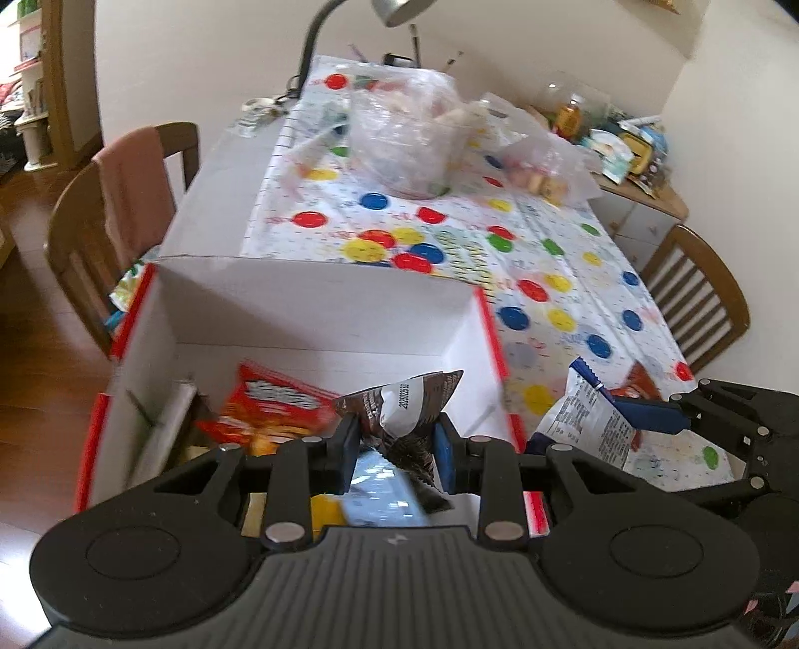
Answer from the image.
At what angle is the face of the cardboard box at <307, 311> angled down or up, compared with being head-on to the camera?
45 degrees down
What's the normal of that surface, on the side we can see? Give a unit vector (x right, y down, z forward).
x=0.13, y=0.73, z=-0.67
